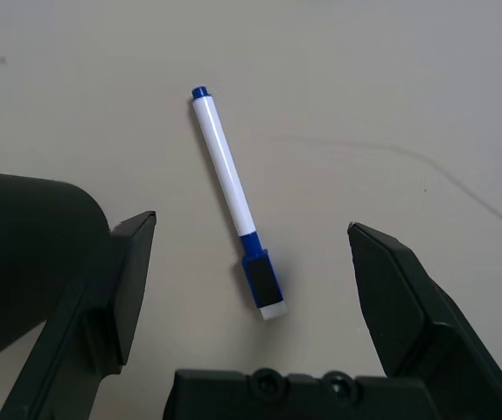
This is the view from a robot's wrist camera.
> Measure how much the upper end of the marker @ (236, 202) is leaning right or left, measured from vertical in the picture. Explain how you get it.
Ends: upper (196, 87); lower (275, 317)
Result: left by 19°
